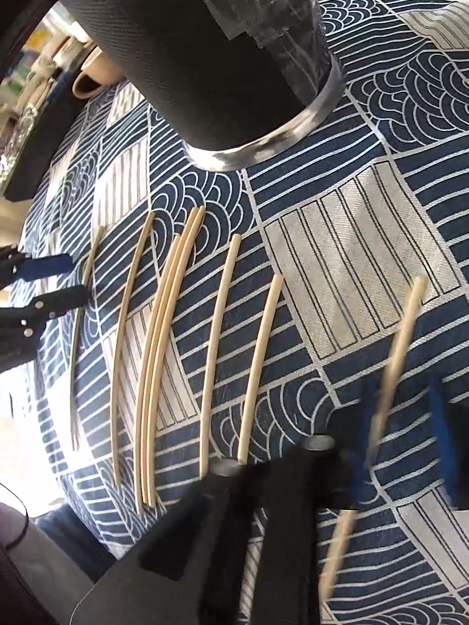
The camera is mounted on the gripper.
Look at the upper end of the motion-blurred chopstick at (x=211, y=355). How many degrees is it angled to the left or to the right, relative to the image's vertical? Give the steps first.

Ends: upper (x=238, y=234); lower (x=204, y=478)
Result: Right by 8°.

